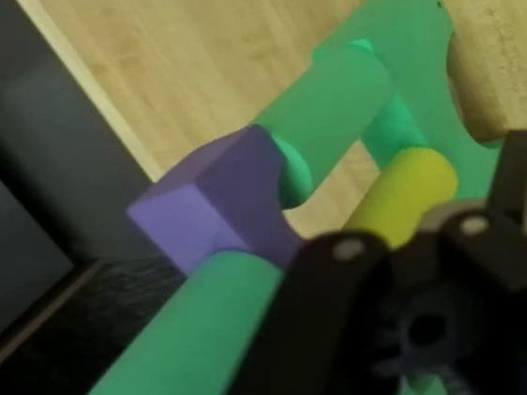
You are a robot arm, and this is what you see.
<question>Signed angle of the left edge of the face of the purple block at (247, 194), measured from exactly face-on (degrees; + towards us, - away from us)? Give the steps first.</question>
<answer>Normal (right, down, forward): (0.68, -0.18, -0.71)
Result: 43</answer>
